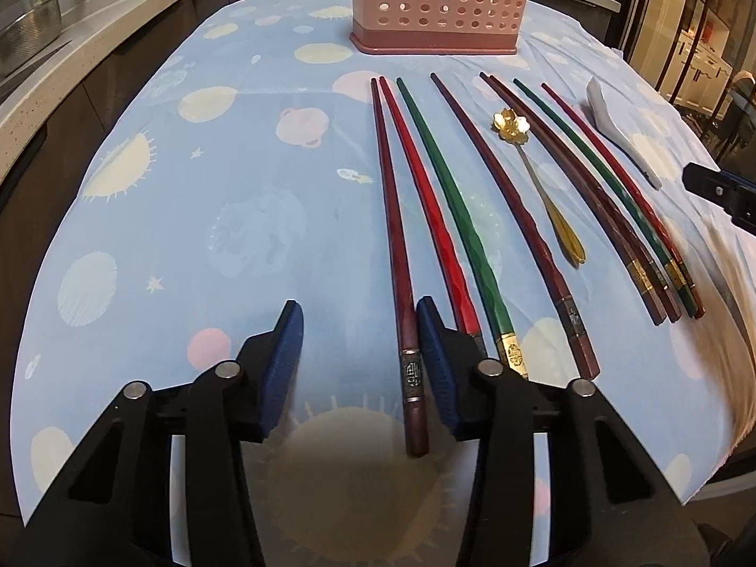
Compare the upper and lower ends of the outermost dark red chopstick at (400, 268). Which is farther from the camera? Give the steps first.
Ends: upper (372, 78); lower (418, 457)
Axis, lower to upper (right, down, forward): [-0.07, -0.89, 0.45]
Result: The upper end
